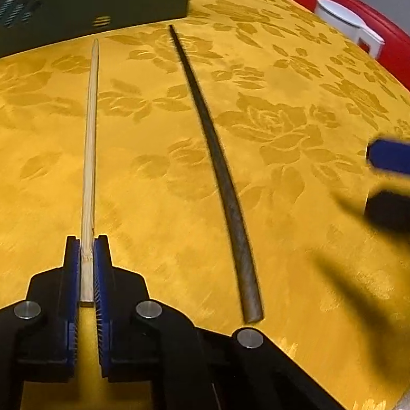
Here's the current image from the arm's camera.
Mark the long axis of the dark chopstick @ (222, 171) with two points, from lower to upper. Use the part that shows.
(254, 323) and (169, 25)

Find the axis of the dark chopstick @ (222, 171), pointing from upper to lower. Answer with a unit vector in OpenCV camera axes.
x=0.18, y=0.82, z=-0.55

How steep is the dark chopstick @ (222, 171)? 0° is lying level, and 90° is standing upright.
1 deg

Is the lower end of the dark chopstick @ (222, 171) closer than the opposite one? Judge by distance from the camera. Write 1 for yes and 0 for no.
1

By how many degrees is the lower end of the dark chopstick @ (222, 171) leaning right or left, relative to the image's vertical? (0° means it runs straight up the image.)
right by 16 deg

